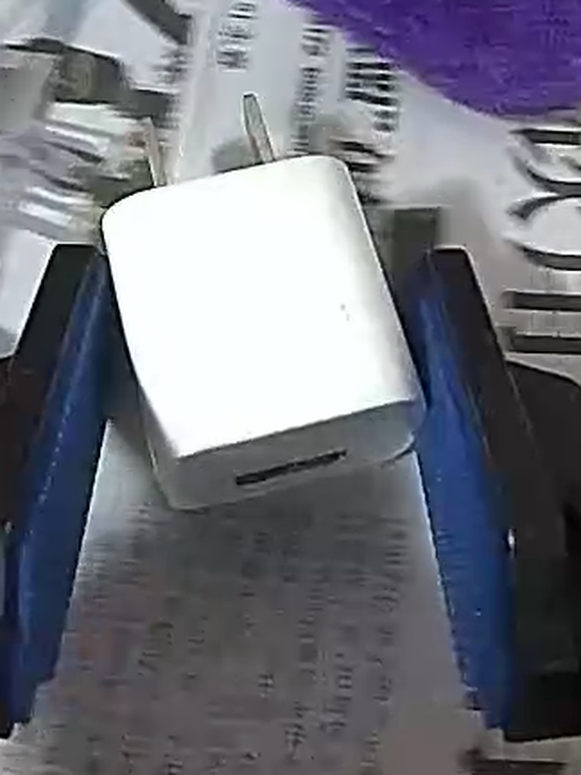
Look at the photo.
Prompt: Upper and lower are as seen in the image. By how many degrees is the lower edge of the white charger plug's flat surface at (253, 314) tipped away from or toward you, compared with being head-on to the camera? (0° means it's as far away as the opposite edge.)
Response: Toward by 16°.

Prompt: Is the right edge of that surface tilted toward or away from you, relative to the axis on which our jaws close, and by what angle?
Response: Toward by 3°.

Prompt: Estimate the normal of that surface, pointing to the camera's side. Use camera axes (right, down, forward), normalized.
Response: x=-0.02, y=-0.21, z=-0.98

